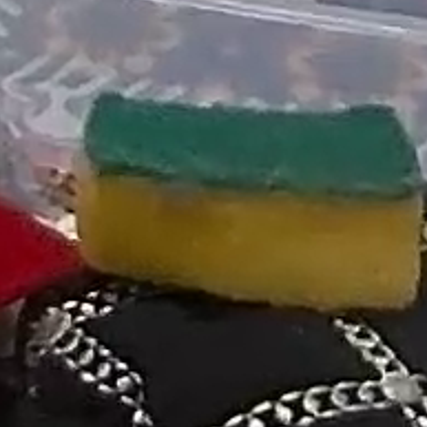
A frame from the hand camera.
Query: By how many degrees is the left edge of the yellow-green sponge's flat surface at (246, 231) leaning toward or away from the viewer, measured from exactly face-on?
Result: 3 degrees away
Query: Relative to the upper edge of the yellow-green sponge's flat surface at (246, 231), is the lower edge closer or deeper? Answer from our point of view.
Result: Deeper
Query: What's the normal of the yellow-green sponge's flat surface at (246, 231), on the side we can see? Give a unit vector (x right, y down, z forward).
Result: x=-0.08, y=0.34, z=-0.94
